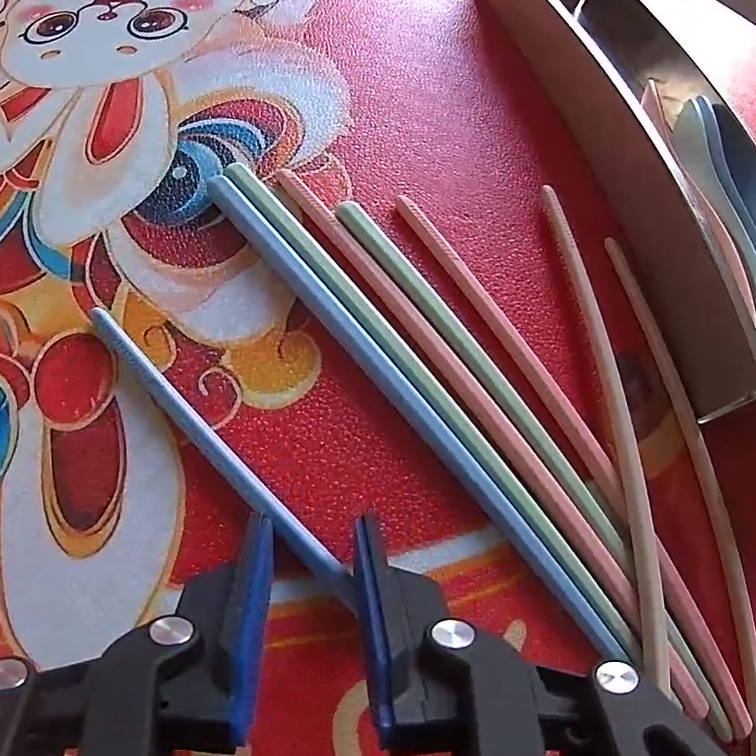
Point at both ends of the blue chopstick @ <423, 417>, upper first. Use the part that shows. <211, 179> and <619, 664>
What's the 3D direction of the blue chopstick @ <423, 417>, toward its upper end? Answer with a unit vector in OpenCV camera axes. x=-0.64, y=-0.75, z=0.14
